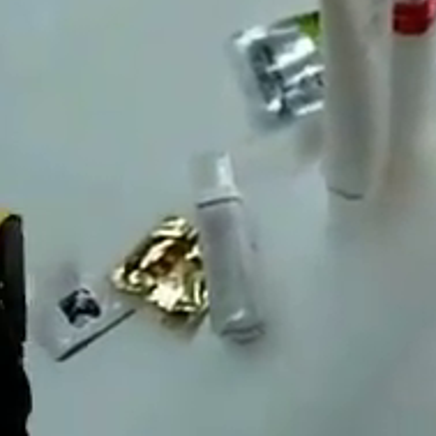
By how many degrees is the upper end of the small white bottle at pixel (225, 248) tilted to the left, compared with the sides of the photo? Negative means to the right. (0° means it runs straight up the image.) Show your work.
Ends: upper (211, 154); lower (241, 341)
Result: 9

